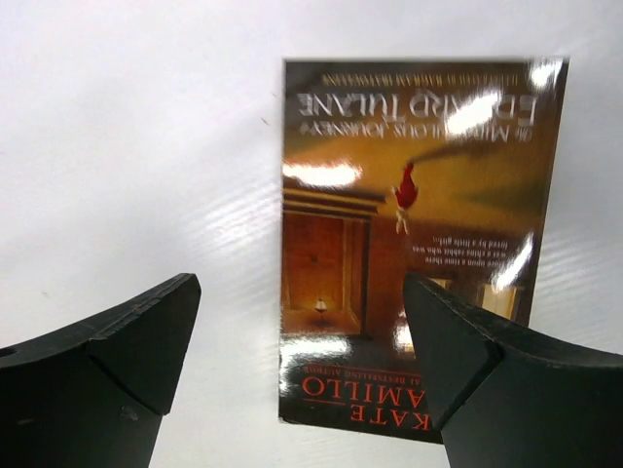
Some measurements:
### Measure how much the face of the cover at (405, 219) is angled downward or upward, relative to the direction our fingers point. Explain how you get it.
Normal (right, down, forward): (-0.15, 0.19, -0.97)
Fingers: (0.00, -0.77, 0.64)
Result: 39 degrees upward

